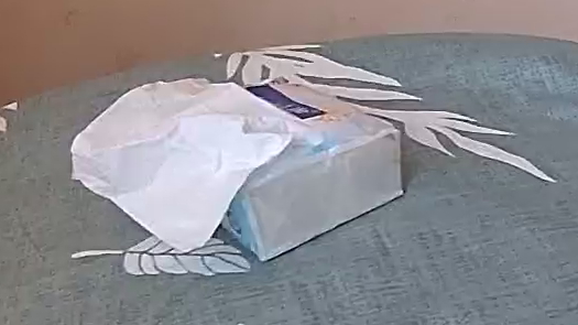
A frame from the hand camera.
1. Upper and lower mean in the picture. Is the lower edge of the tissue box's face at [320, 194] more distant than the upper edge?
yes
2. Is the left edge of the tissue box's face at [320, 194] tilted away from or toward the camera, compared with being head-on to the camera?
toward
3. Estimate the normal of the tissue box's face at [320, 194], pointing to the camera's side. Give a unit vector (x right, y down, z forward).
[0.51, 0.30, -0.80]
